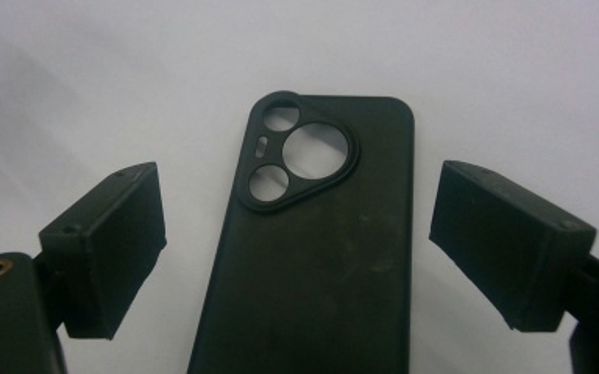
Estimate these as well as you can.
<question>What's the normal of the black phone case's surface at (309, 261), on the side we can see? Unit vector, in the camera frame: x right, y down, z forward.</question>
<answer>(-0.13, -0.41, -0.90)</answer>
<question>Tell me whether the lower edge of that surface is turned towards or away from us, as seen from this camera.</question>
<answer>towards</answer>
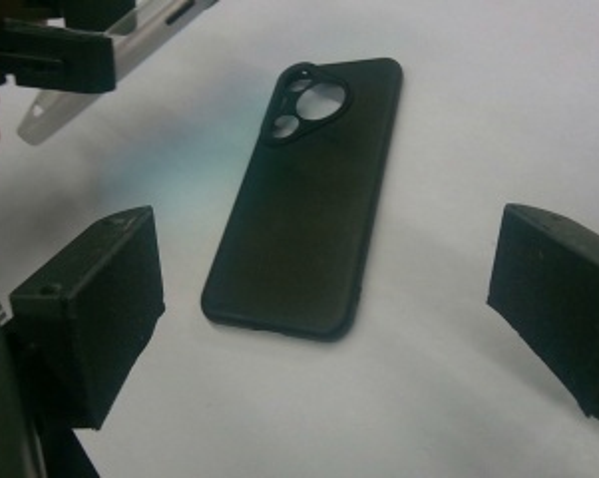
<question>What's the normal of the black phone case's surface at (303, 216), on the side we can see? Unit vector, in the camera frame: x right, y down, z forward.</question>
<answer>(-0.35, -0.45, -0.82)</answer>
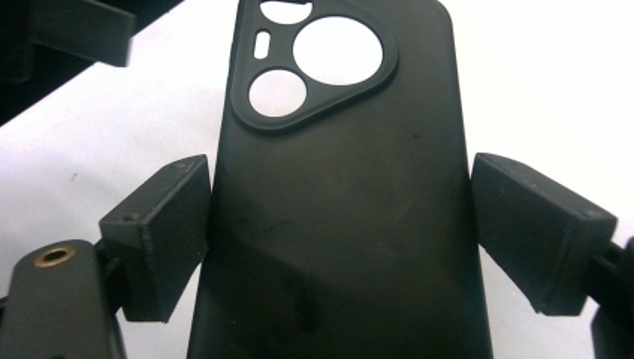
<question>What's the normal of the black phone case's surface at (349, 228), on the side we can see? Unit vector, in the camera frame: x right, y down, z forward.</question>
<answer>(-0.04, -0.31, -0.95)</answer>
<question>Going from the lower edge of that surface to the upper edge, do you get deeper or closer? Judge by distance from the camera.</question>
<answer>deeper</answer>
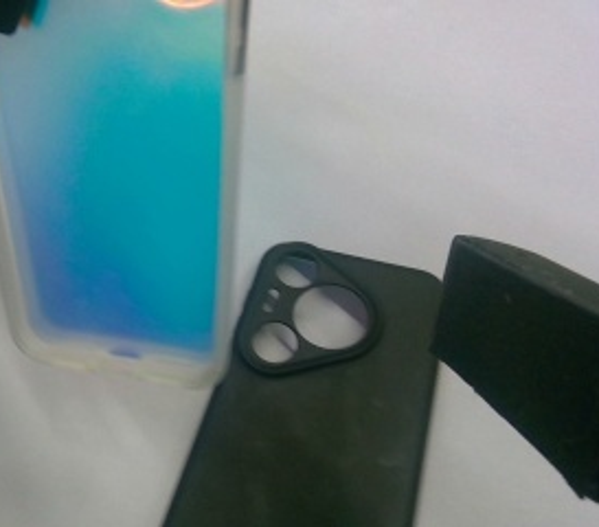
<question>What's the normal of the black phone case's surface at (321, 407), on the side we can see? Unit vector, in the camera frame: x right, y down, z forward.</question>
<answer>(0.01, -0.54, -0.84)</answer>
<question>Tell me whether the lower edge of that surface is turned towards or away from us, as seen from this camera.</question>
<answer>towards</answer>
